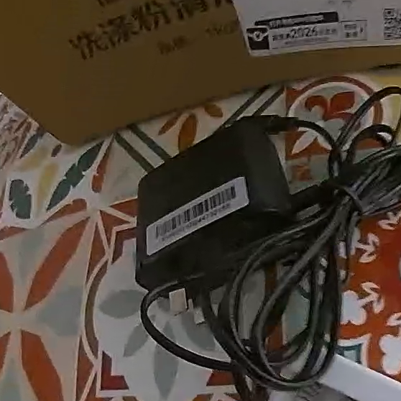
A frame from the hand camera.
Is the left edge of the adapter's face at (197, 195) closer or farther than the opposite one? Farther.
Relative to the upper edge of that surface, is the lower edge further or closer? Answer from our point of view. Closer.
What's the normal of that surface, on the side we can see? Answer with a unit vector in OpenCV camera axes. x=-0.57, y=-0.53, z=-0.63
